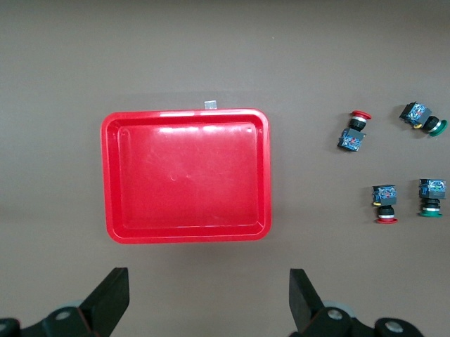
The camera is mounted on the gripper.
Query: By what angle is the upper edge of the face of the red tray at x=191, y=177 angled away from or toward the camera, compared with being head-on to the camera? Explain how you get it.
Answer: Normal (right, down, forward): x=0.00, y=0.06, z=-1.00
Result: toward by 6°
